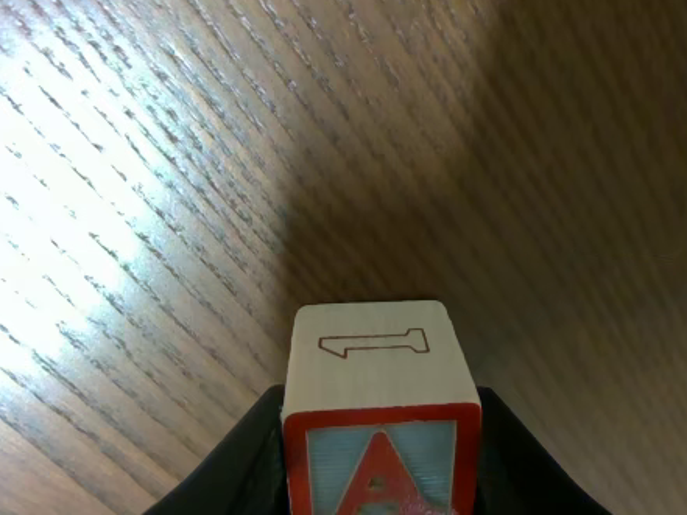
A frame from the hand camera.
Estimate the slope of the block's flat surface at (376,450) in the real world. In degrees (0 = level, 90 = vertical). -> 8 deg.
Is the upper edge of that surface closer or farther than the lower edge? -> Closer.
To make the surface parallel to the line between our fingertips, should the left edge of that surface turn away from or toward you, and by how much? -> Turn it away from me by 3 deg.
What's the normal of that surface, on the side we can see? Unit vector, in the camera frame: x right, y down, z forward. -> (-0.01, 0.32, -0.95)
